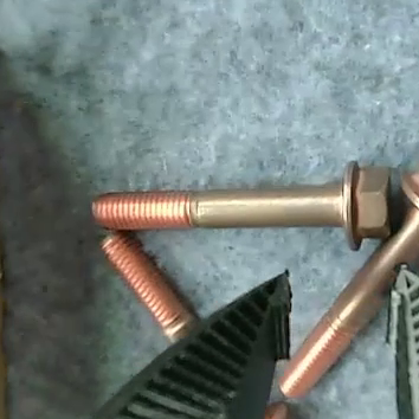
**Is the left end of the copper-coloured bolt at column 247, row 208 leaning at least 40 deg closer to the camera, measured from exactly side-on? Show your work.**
Ends: left column 93, row 213; right column 390, row 203
Axis, right to left (right, down, forward): [-0.89, 0.03, 0.46]
Result: Nope

